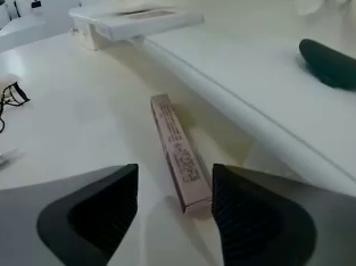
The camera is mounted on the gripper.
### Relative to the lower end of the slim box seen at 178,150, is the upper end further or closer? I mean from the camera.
Further.

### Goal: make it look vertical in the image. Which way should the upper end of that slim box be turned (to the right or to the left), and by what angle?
Turn it to the right by 22 degrees.

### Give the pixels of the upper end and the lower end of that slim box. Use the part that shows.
156,94 and 203,210

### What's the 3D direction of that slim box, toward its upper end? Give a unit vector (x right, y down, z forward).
[-0.31, -0.72, 0.62]

